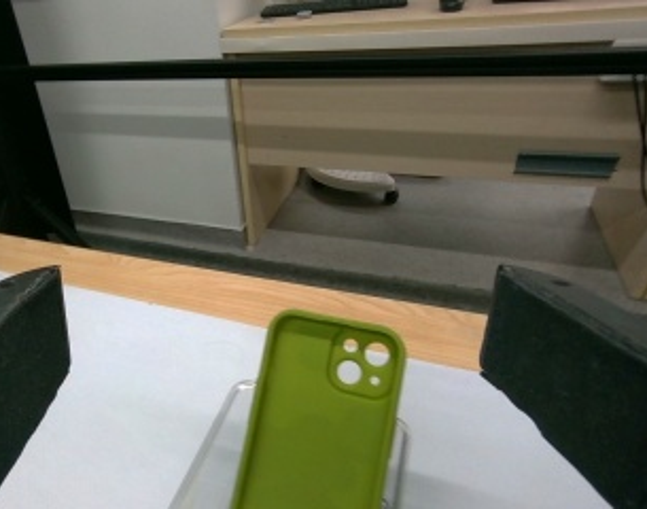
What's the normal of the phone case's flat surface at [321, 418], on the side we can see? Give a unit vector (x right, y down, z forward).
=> [-0.12, -0.24, -0.96]
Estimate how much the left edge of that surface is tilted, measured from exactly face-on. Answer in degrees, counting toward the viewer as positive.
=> -8
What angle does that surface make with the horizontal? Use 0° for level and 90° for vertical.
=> 44 deg
